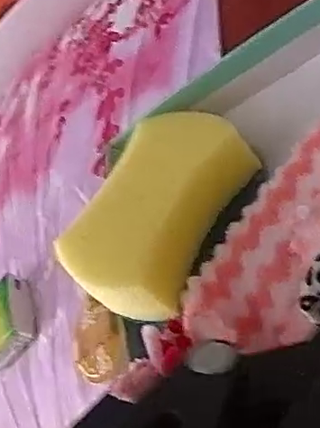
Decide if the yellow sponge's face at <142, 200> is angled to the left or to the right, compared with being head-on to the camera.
to the left

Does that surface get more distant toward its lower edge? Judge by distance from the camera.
no

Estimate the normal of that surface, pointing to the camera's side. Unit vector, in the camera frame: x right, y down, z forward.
[-0.59, -0.56, -0.58]

